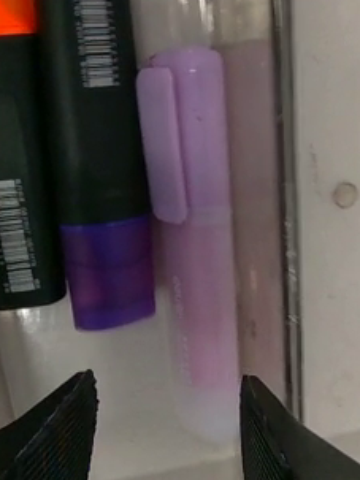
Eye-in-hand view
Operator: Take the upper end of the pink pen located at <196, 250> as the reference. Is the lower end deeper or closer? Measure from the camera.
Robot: Deeper
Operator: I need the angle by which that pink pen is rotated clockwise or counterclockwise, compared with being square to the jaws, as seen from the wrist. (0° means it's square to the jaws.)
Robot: CCW by 5 degrees
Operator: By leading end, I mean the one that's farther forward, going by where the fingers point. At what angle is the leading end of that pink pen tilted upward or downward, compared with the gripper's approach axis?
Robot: Up by 66 degrees
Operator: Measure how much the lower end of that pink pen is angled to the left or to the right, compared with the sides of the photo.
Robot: Right by 4 degrees
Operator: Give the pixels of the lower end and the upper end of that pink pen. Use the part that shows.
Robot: <211, 444> and <181, 47>
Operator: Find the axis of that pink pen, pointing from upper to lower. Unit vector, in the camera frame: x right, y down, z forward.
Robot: [0.08, 0.94, 0.33]
